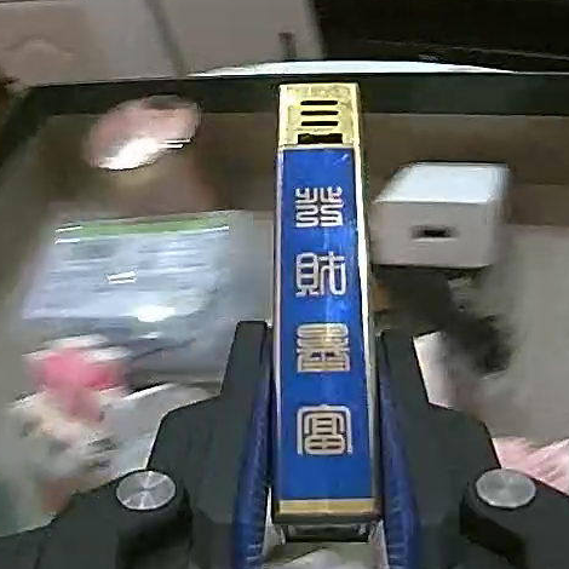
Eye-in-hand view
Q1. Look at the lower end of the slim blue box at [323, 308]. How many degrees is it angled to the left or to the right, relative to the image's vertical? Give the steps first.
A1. Ends: lower [326, 532]; upper [320, 83]
Result: To the right by 1 degree

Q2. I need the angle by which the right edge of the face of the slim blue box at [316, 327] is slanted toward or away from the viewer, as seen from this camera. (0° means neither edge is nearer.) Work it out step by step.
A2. Normal (right, down, forward): [-0.06, -0.51, -0.86]
Result: Toward the viewer by 2 degrees

